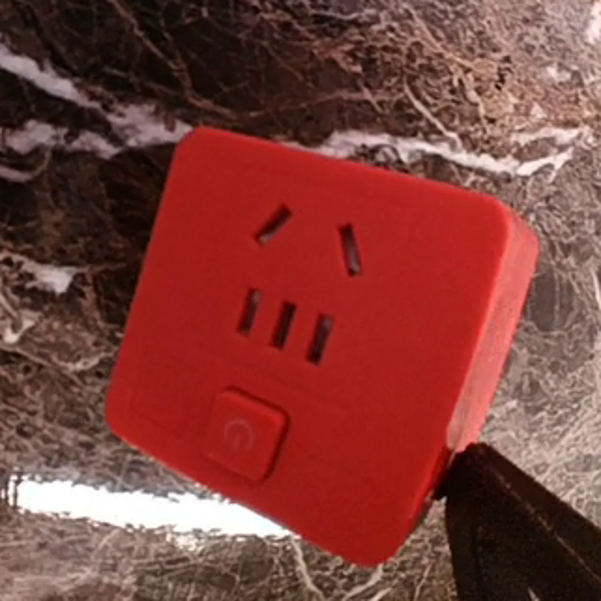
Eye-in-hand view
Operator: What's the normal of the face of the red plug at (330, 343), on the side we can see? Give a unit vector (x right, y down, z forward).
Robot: [-0.40, 0.00, -0.92]
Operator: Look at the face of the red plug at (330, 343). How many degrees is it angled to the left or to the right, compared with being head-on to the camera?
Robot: to the left by 21°
